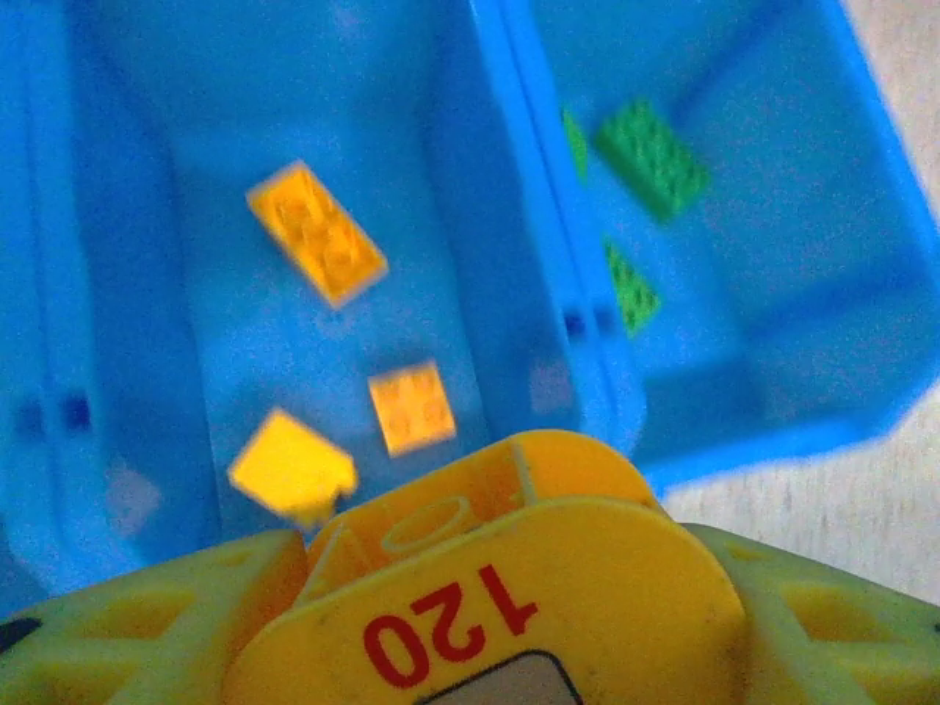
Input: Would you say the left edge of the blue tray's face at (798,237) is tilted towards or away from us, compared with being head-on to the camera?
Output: Away
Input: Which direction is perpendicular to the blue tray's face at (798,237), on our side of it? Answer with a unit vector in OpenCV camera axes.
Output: [-0.96, 0.12, -0.25]
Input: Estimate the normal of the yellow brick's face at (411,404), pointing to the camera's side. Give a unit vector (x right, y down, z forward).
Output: [0.18, -0.21, -0.96]
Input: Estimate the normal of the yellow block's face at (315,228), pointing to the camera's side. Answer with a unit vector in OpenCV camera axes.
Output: [0.24, -0.18, -0.95]
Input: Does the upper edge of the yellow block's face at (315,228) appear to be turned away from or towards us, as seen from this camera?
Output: Away
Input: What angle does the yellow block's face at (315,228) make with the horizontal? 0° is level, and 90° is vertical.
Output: 4 degrees
